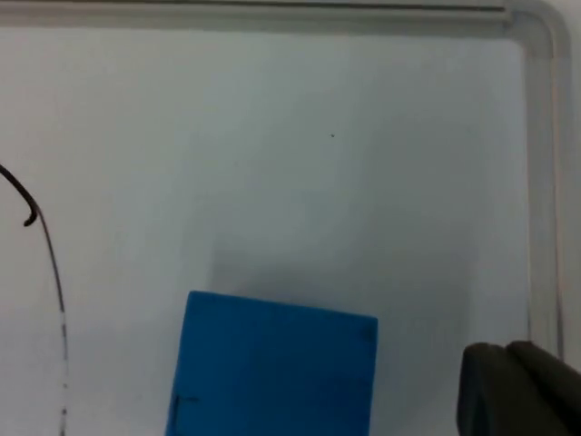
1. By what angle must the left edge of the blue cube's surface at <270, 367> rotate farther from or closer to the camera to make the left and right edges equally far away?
turn it closer to the camera by 3 deg
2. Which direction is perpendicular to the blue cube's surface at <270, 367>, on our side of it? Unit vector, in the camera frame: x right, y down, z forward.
x=-0.02, y=-0.23, z=-0.97
